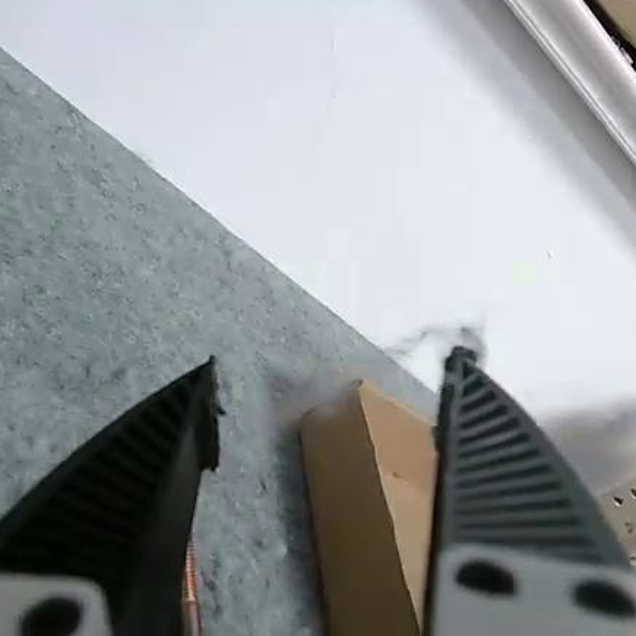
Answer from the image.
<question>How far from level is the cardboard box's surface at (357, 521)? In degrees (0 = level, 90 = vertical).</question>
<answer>90°</answer>
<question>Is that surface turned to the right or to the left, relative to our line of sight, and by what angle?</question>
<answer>left by 42°</answer>
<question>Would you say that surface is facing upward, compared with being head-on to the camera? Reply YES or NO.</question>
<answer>YES</answer>
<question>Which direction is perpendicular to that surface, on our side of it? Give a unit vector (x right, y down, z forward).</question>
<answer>(-0.67, -0.47, -0.57)</answer>
